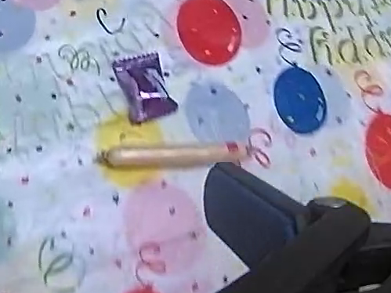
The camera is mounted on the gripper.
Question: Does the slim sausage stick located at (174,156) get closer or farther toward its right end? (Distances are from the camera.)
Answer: farther

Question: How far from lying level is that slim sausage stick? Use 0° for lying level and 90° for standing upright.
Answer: 2 degrees

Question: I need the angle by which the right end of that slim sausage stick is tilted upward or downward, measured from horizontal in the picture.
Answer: up by 2 degrees

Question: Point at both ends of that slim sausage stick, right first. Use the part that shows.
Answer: (250,152) and (98,159)

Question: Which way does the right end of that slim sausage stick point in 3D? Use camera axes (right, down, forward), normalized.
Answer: (0.96, -0.03, 0.29)

